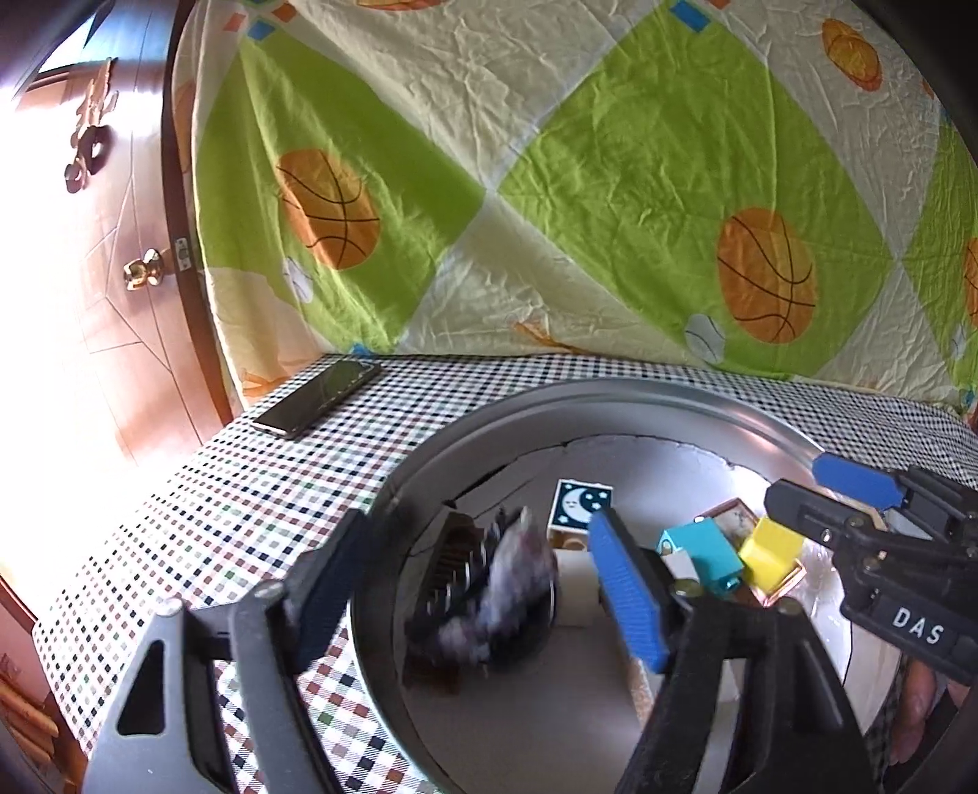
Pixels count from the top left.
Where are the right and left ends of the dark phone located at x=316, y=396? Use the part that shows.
x=374, y=357 and x=260, y=437

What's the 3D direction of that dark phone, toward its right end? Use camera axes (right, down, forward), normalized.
x=0.43, y=-0.47, z=0.77

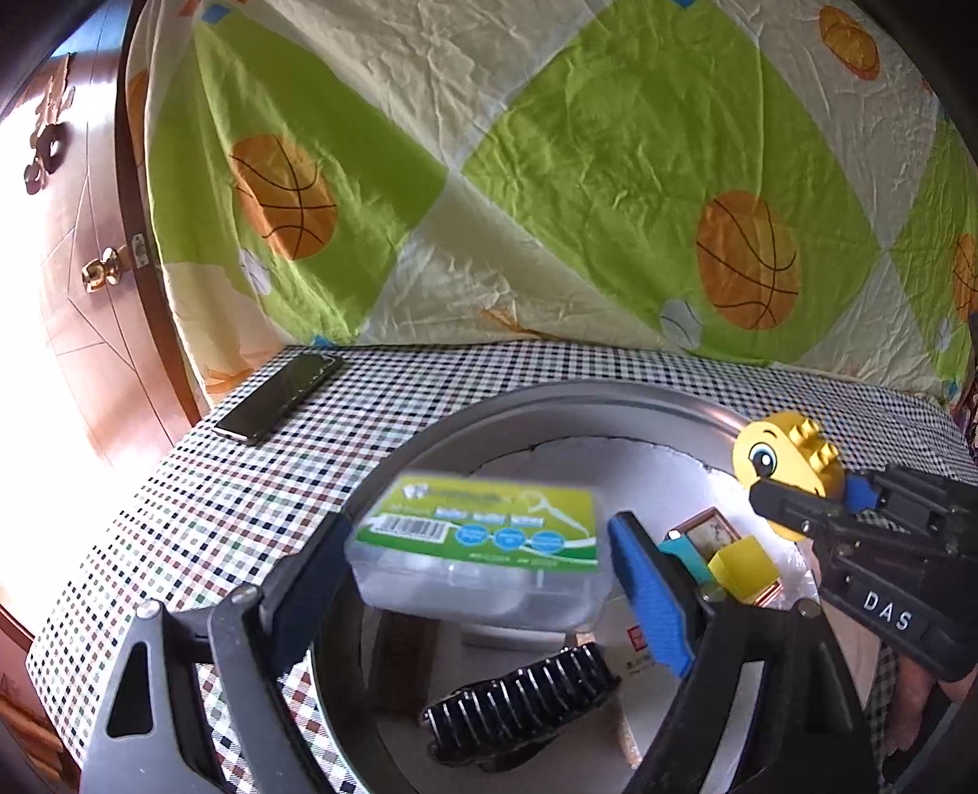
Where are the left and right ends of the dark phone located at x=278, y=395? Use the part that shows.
x=225, y=445 and x=334, y=348

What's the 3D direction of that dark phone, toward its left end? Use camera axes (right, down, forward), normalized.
x=-0.29, y=0.55, z=-0.79

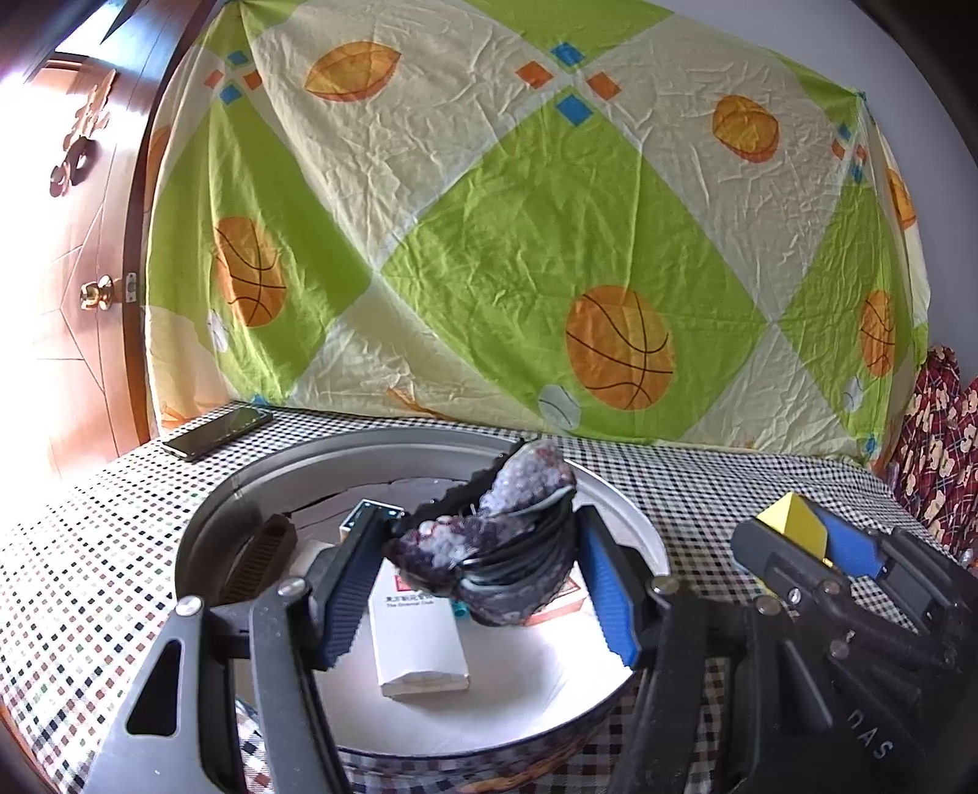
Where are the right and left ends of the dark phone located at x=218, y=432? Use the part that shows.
x=270, y=408 and x=167, y=456

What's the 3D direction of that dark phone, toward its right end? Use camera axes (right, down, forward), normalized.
x=0.30, y=-0.27, z=0.91

